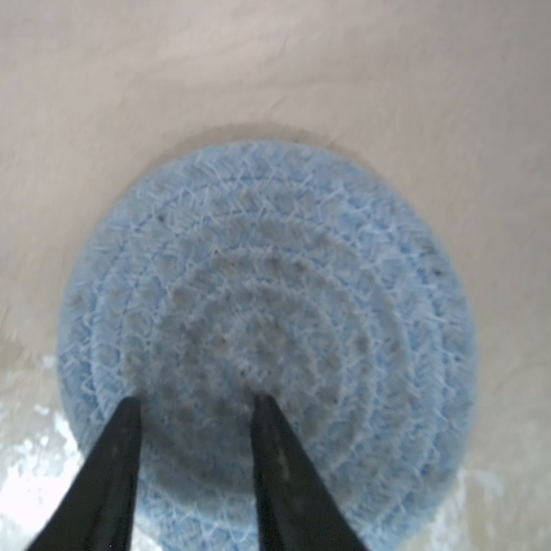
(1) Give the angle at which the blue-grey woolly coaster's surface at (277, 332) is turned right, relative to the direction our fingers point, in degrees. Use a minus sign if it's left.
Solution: -3
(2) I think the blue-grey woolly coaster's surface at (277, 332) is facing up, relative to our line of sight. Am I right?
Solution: No.
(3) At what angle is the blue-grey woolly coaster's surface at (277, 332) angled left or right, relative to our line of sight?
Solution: 9 deg right.
